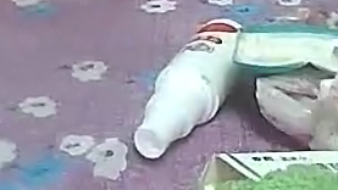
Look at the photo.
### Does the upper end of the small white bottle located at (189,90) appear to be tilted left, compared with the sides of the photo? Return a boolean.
false

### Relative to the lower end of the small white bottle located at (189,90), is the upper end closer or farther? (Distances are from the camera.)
farther

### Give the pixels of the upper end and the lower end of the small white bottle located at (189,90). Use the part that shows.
(233,22) and (145,158)

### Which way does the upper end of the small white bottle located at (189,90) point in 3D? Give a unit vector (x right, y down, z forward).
[0.41, -0.62, 0.67]

